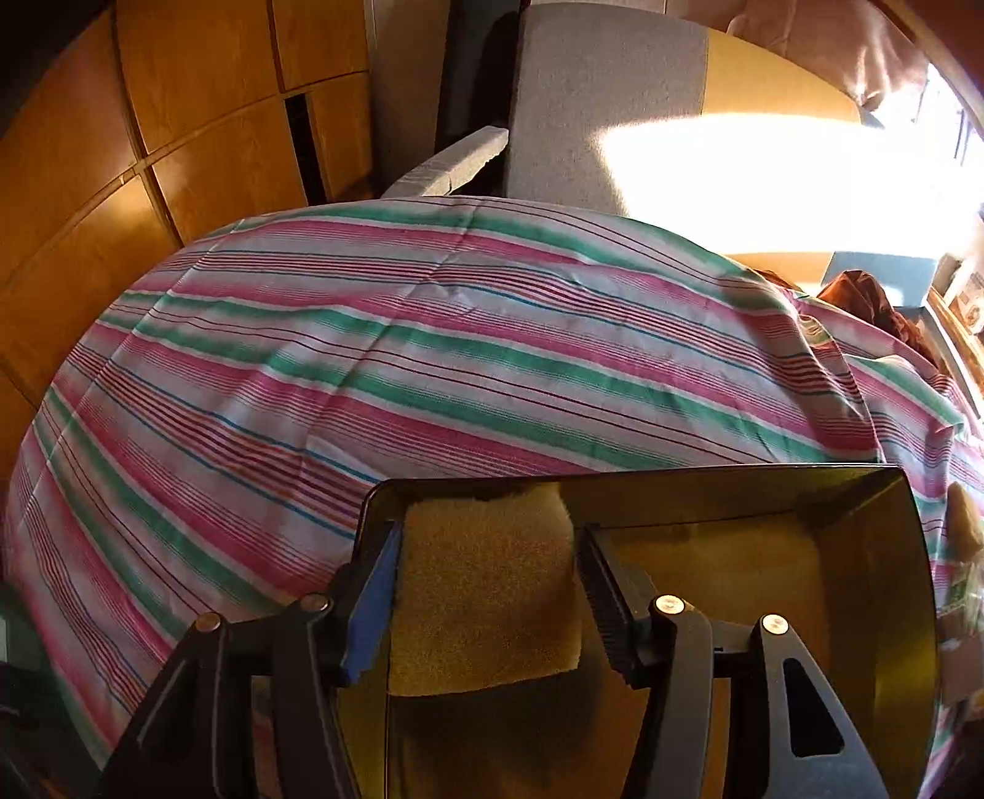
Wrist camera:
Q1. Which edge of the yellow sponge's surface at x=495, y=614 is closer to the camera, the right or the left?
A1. Right

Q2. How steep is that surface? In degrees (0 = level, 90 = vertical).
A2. 22 degrees

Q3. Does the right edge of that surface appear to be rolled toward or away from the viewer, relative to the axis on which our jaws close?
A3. Toward

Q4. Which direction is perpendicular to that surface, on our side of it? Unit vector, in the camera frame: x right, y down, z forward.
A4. (-0.15, -0.27, -0.95)

